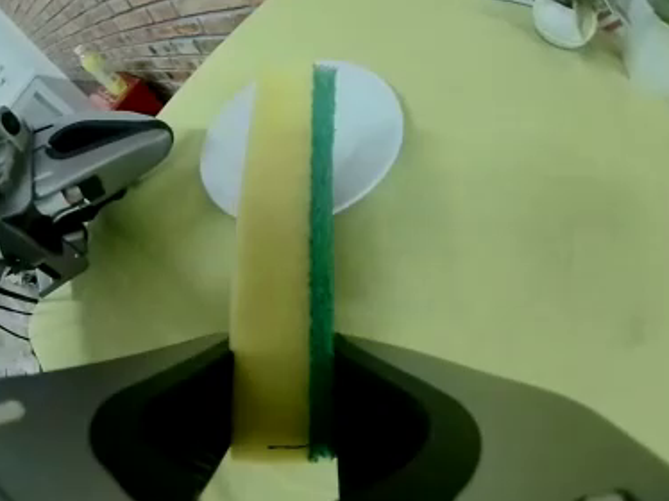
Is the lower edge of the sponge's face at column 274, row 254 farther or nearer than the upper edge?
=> nearer
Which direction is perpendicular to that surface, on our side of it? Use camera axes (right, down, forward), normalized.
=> x=0.12, y=-0.23, z=-0.96
